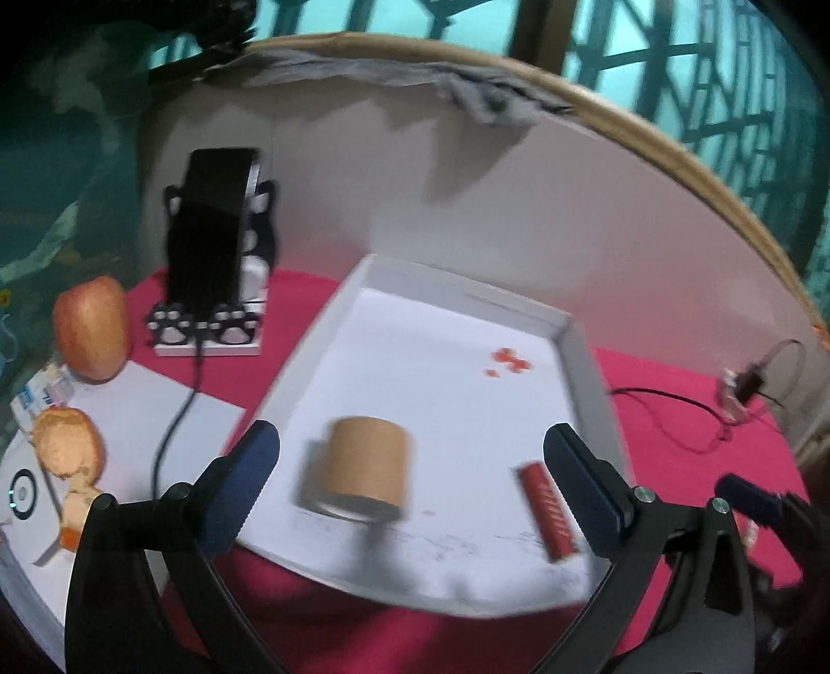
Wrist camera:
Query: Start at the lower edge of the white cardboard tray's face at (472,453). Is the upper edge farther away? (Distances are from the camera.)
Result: yes
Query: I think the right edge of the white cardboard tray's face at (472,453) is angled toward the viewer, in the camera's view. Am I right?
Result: no
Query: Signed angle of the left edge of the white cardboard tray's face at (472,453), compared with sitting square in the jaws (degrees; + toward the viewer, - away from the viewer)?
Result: 11
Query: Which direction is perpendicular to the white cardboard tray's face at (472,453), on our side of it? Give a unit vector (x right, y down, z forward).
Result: [0.21, -0.76, -0.61]
